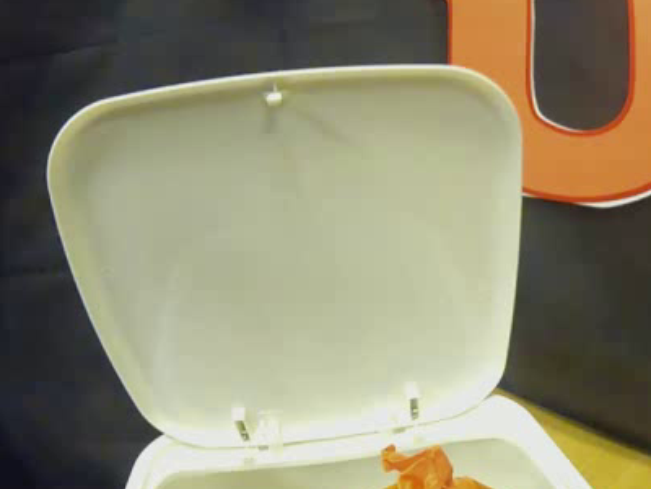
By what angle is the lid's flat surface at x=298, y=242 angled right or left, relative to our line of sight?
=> 5 deg right
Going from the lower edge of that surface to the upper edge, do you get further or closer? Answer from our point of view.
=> Closer
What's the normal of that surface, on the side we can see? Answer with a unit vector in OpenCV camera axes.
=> x=0.12, y=0.39, z=-0.91
